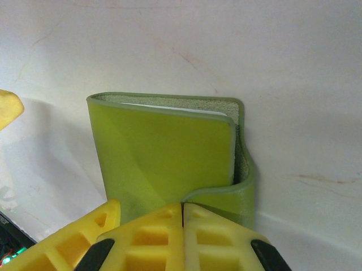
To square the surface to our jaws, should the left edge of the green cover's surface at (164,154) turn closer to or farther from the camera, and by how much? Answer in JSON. {"turn": "closer", "degrees": 29}
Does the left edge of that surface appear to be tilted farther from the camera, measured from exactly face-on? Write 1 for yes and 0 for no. 1
